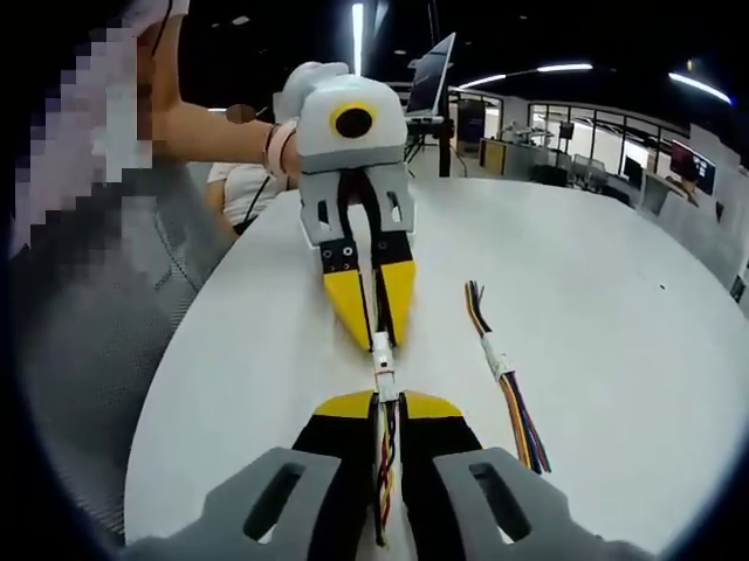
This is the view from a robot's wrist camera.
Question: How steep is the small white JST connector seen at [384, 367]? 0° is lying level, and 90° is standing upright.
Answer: 29°

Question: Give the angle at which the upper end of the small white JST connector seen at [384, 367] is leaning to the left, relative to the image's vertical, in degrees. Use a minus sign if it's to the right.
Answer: 7

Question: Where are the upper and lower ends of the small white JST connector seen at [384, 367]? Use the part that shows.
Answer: [379, 332] and [388, 401]

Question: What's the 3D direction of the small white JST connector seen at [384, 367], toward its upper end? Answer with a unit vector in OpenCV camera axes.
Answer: [-0.11, -0.90, 0.42]

